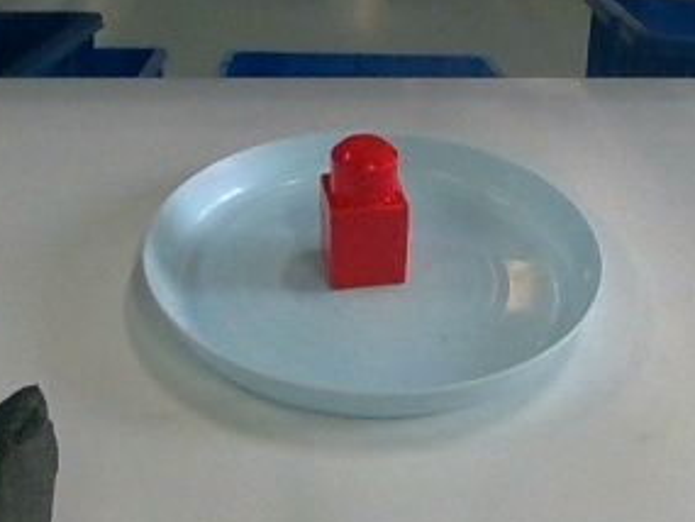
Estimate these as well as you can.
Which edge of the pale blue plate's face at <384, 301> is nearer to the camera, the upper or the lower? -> Lower.
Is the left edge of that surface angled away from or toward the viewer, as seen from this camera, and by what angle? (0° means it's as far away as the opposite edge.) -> 4 deg toward.
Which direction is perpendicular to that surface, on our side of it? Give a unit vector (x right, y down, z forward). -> [0.02, -0.80, -0.60]
